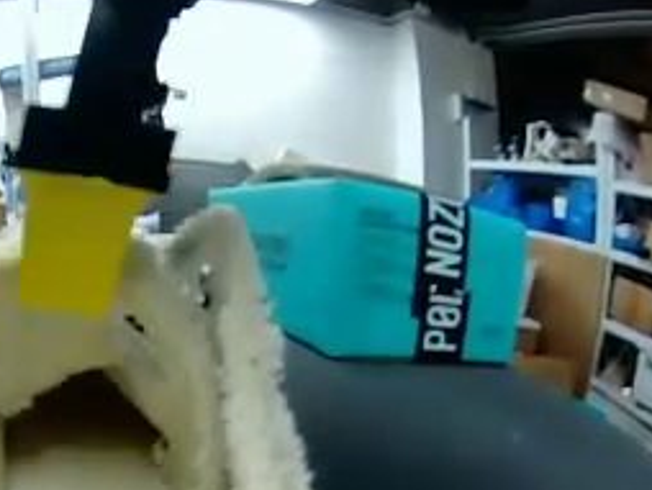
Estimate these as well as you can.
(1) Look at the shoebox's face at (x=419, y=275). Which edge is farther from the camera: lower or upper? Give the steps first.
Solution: Normal (right, down, forward): x=0.47, y=0.08, z=-0.88
Result: the lower edge
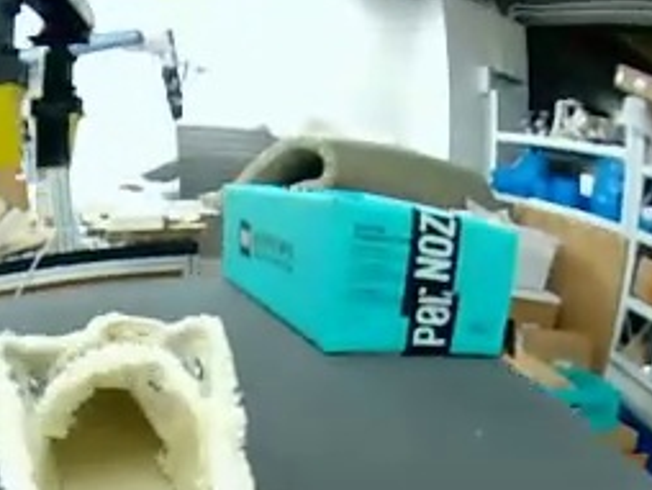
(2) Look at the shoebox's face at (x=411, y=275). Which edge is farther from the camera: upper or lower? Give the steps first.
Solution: Normal (right, down, forward): x=0.43, y=0.15, z=-0.89
Result: the lower edge
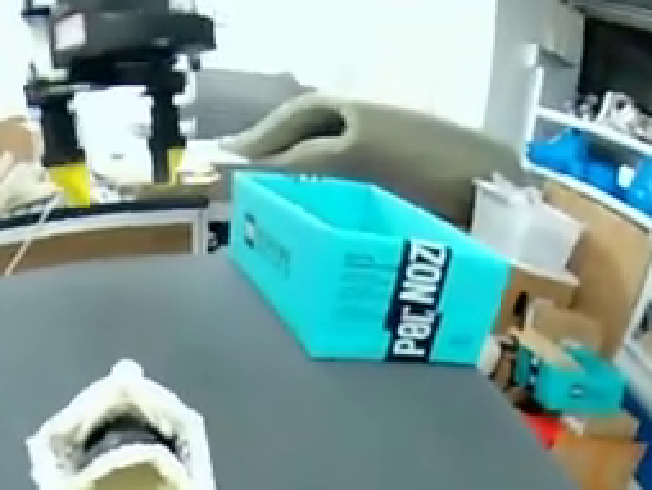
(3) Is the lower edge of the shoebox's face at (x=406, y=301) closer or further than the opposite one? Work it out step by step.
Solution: Normal (right, down, forward): x=0.38, y=0.30, z=-0.87
Result: further
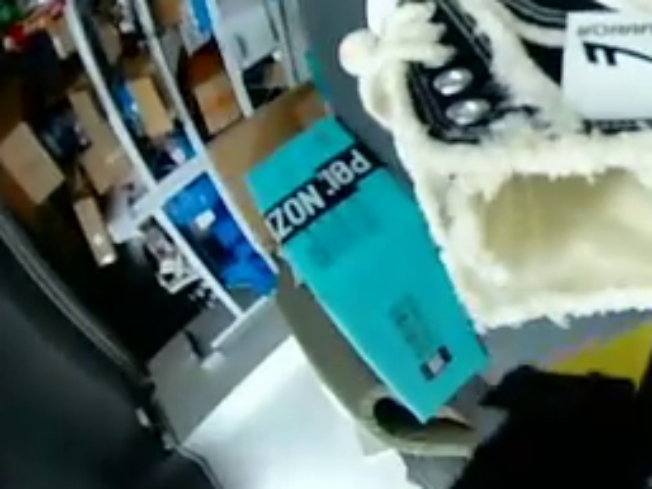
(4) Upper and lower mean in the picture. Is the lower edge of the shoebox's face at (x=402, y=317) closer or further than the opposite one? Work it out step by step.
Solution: Normal (right, down, forward): x=0.46, y=0.55, z=-0.70
Result: further
